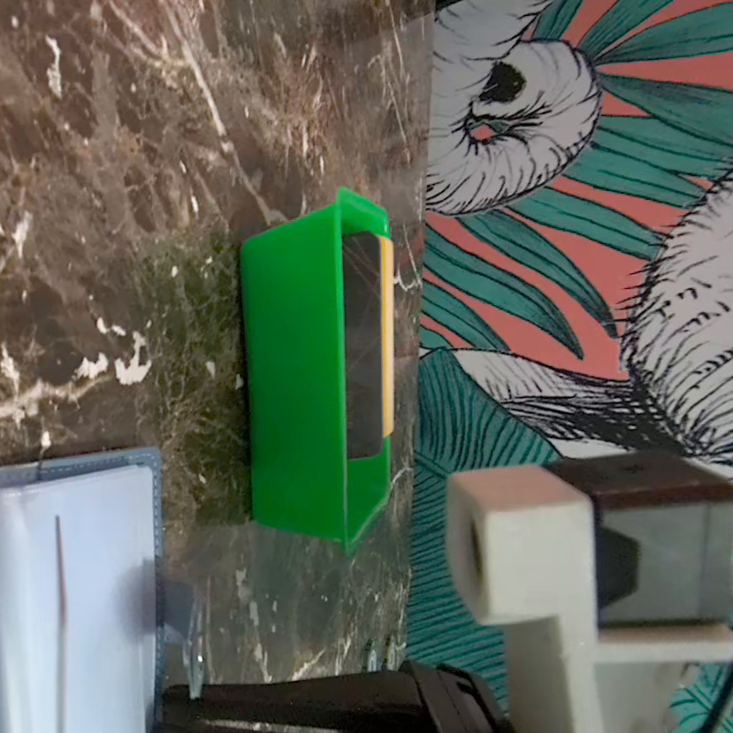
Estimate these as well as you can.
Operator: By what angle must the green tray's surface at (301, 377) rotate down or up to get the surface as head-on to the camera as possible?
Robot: Turn it 6 degrees up
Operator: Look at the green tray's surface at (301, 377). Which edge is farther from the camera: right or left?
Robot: The left edge
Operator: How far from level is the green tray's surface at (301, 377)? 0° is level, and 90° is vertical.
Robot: 76 degrees
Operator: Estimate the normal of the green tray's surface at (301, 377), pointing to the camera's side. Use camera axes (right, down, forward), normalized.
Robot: x=-0.43, y=0.08, z=-0.90
